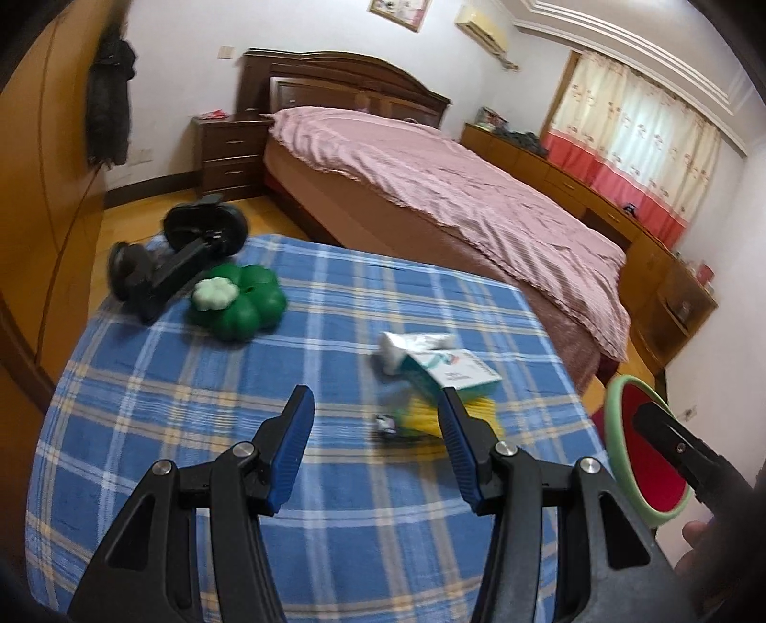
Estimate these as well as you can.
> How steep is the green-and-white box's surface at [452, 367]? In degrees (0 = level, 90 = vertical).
20 deg
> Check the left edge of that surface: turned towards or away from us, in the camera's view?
towards us
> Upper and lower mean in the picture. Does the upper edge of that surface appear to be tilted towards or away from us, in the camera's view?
away from us
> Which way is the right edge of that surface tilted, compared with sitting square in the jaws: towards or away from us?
away from us
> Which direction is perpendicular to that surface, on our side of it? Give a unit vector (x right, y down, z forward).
[0.38, -0.87, -0.33]
